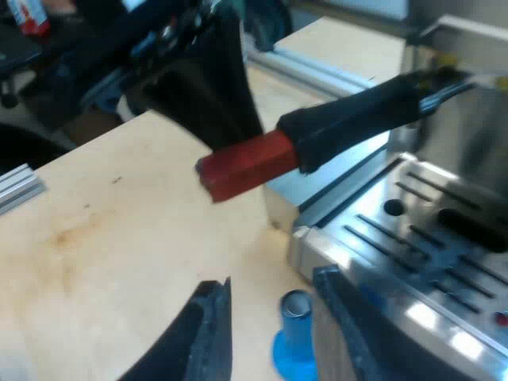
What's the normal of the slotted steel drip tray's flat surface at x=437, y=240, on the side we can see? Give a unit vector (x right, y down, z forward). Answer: [-0.16, -0.73, -0.67]
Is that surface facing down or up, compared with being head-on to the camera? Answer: up
